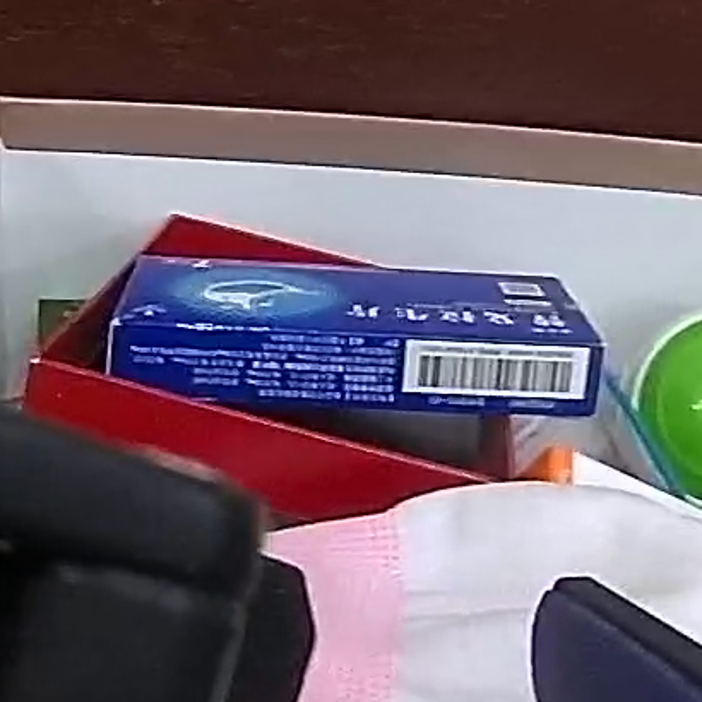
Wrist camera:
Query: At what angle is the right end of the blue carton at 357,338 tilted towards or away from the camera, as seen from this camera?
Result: 4° away from the camera
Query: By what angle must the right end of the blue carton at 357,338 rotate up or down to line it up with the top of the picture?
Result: turn it 3° up
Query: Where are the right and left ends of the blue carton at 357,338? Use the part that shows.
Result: 605,350 and 108,325
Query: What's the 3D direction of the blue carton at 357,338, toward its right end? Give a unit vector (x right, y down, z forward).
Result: x=1.00, y=0.05, z=0.06
